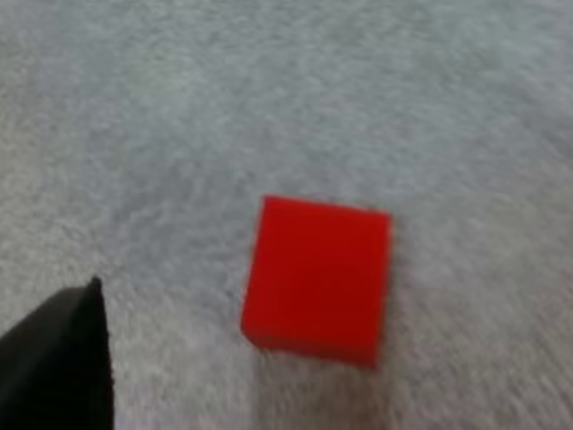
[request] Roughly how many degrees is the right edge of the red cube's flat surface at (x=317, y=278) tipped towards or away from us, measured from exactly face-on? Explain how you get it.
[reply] Normal (right, down, forward): [-0.06, -0.27, -0.96]
Result: towards us by 2 degrees
